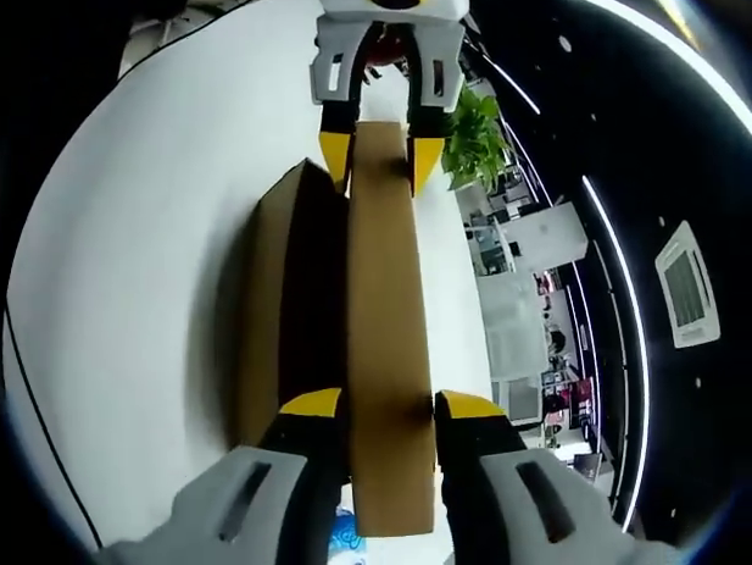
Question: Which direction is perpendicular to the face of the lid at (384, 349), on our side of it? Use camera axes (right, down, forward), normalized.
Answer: x=0.04, y=-0.41, z=-0.91

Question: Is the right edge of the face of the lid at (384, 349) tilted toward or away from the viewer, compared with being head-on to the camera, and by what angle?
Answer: 4° away from the viewer

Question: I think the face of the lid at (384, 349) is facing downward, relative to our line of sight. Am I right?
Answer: no

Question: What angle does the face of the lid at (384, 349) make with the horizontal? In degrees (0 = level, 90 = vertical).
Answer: 49°

